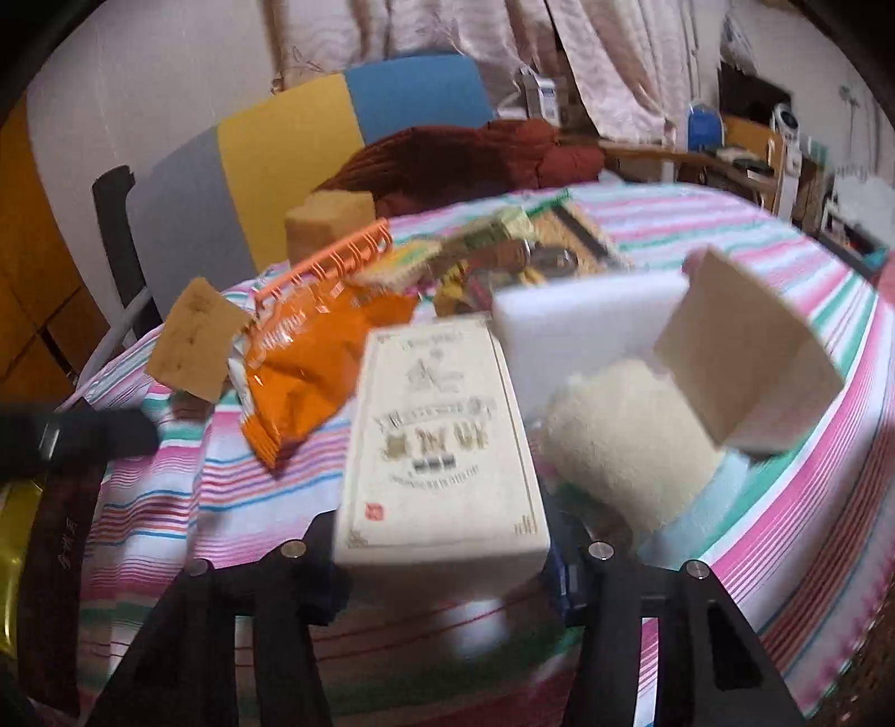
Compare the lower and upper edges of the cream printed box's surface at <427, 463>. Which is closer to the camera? lower
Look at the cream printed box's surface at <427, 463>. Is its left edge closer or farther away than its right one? farther away
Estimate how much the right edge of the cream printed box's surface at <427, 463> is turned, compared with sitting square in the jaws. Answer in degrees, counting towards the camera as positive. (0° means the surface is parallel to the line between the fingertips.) 6
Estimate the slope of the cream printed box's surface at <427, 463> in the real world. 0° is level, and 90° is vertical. 4 degrees
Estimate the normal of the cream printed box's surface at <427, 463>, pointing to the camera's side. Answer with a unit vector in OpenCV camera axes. [-0.09, -0.75, -0.65]
